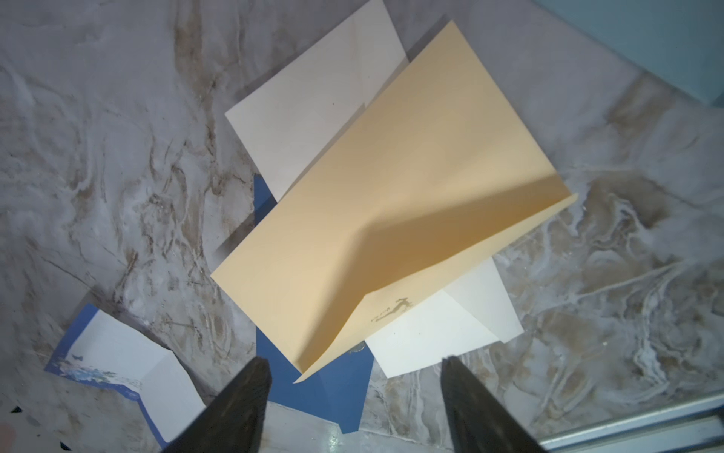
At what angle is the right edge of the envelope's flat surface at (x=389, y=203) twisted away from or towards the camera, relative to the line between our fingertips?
12° towards.

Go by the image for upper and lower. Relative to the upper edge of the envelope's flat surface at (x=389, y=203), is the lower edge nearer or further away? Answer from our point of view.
Further away.

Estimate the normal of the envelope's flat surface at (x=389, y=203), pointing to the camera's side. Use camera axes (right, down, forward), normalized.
(-0.19, 0.28, -0.94)

